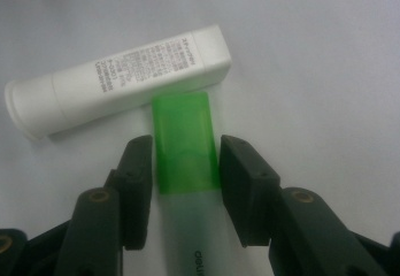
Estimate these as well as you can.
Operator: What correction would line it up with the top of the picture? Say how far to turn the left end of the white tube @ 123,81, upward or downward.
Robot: Turn it 18° up.
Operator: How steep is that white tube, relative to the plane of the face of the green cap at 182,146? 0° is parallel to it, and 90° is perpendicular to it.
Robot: 1°.
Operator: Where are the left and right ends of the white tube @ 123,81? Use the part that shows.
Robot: 12,119 and 227,47
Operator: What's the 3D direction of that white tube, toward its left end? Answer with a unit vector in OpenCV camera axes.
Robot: (-0.93, 0.32, -0.17)
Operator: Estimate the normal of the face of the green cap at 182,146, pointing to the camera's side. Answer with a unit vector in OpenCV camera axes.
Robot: (0.09, -0.19, -0.98)
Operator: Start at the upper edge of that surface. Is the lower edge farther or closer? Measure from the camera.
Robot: Closer.
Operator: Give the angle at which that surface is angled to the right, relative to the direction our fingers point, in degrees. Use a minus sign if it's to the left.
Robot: -4
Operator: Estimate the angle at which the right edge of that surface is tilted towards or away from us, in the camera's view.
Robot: 1° away.
